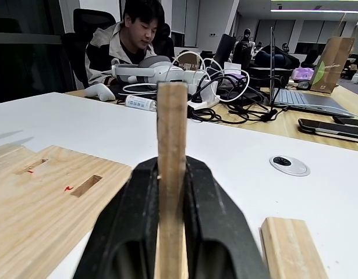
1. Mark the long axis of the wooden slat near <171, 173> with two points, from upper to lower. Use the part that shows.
<171, 82> and <171, 278>
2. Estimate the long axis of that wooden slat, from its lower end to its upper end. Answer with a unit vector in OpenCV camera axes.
x=0.01, y=-0.99, z=-0.17
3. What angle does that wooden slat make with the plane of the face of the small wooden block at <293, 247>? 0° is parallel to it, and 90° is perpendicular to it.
72°
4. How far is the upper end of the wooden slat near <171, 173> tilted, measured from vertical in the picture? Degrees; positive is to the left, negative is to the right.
0
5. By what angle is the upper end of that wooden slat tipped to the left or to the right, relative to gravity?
4° to the left
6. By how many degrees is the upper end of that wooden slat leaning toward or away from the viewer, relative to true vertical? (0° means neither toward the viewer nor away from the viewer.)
16° away from the viewer
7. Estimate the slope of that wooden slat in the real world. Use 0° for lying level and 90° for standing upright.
73°
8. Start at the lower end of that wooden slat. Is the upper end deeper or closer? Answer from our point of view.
Closer
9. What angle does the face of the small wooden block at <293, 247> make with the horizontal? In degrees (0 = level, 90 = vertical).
2°
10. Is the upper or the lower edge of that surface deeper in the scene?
The upper edge
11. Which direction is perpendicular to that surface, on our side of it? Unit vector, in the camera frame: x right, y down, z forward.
x=0.05, y=-0.88, z=-0.46
